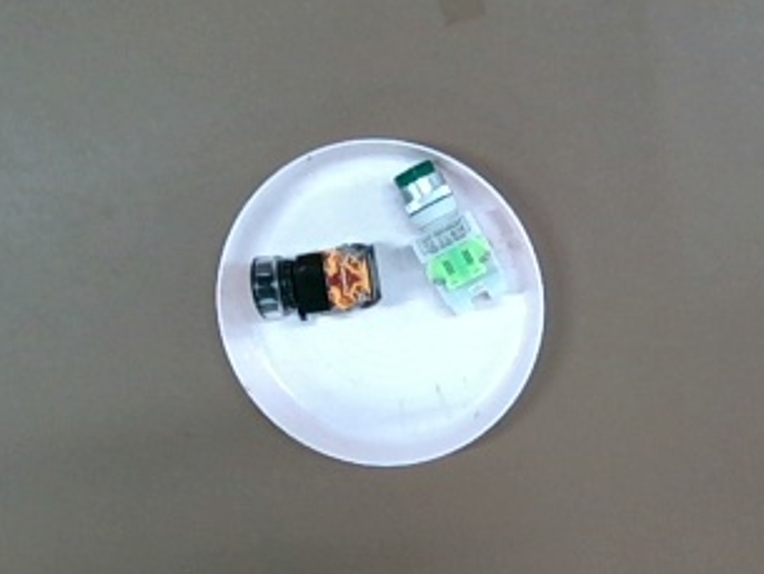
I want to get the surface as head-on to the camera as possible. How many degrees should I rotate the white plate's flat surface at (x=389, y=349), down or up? turn it 9 degrees up
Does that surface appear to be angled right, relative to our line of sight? no
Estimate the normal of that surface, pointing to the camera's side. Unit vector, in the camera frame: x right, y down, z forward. [-0.18, 0.09, -0.98]
